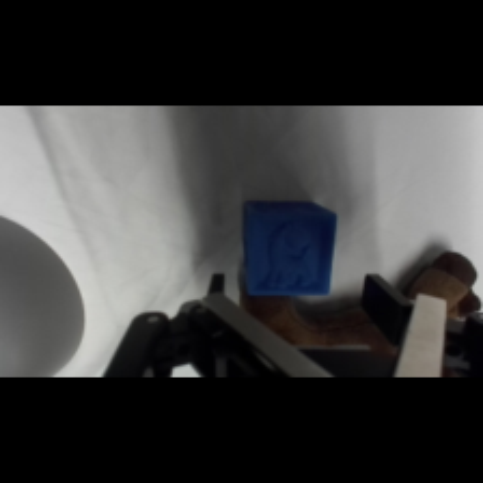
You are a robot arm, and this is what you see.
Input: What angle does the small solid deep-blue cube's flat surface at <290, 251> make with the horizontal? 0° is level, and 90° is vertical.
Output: 2°
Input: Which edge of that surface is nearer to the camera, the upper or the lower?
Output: upper
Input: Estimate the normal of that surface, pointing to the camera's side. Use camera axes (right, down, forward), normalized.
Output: (0.00, 0.23, -0.97)
